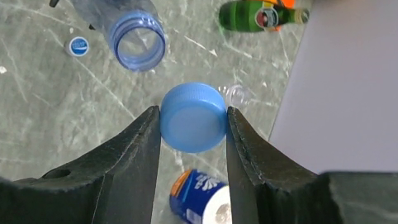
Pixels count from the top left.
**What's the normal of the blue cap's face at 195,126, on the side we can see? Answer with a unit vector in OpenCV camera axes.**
(0.05, 0.59, -0.81)

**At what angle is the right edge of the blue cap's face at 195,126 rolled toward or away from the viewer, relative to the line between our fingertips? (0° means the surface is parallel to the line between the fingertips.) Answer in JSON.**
{"direction": "away", "degrees": 4}

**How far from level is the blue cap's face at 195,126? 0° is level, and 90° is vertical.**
42 degrees

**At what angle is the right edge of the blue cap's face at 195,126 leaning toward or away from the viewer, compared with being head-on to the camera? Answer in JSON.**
{"direction": "away", "degrees": 3}

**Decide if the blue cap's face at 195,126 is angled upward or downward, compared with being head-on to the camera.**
down

